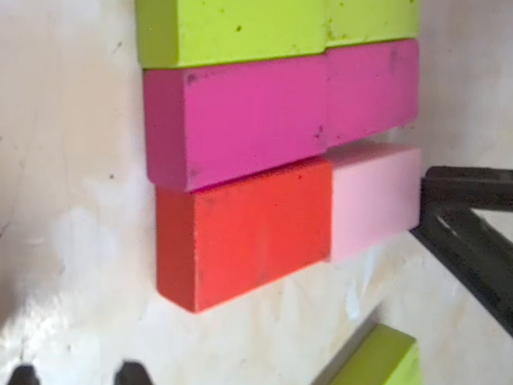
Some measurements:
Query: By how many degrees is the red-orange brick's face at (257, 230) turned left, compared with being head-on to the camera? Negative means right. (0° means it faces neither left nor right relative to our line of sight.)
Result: -54
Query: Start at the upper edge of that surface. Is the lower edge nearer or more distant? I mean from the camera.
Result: more distant
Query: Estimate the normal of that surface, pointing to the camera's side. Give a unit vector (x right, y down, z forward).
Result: [0.79, 0.18, -0.58]
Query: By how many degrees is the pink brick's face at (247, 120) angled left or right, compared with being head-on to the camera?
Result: right by 52°
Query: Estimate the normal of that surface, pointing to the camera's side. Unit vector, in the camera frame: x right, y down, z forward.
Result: [0.79, 0.18, -0.58]
